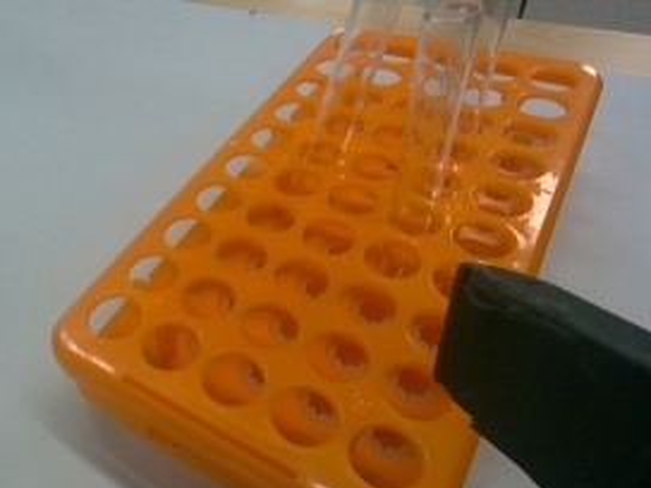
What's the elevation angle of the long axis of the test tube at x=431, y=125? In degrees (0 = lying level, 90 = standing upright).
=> 83°
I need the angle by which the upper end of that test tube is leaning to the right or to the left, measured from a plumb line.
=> Left by 7°
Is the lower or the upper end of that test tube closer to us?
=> Upper
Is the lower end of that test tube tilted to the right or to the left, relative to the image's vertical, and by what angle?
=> Left by 10°
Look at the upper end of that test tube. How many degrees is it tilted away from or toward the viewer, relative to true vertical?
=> Toward by 2°
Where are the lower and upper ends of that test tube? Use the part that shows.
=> x=412, y=233 and x=453, y=2
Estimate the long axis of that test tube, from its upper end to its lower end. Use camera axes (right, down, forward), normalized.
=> [0.00, 0.71, 0.70]
